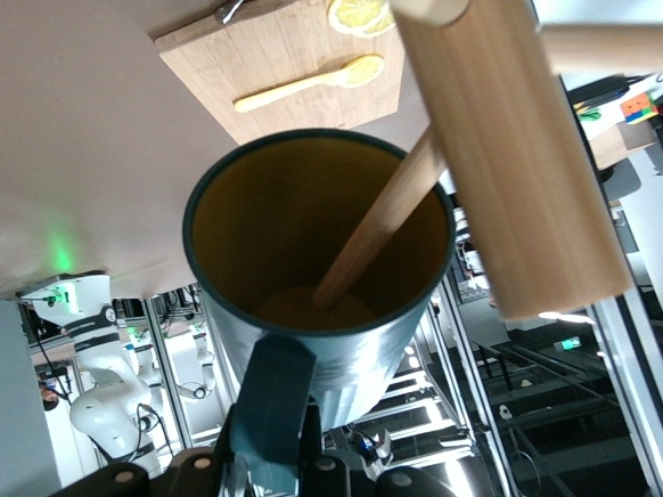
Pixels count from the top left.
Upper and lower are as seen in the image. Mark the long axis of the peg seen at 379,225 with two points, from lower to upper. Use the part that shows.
318,305 and 445,137
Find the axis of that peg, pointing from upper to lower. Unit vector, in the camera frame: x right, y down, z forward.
(-0.33, 0.52, 0.79)
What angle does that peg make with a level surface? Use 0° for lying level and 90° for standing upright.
16°
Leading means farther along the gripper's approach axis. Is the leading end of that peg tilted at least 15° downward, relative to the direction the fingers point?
yes
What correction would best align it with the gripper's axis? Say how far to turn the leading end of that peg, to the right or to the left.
turn it right by 20°
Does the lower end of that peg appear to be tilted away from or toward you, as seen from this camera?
away
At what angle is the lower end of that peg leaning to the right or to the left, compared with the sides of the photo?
left by 37°
